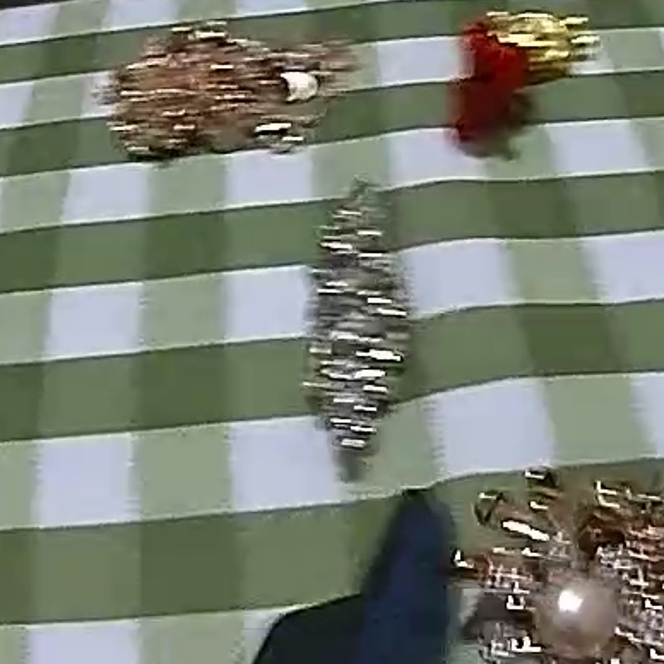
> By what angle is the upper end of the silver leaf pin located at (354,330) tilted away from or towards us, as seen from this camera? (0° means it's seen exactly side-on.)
away by 43°
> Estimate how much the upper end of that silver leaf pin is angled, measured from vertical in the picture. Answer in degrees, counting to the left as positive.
0
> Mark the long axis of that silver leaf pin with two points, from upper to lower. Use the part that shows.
(356,182) and (356,478)
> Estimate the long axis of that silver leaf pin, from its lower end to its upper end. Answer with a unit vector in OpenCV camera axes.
(0.02, -0.75, 0.67)
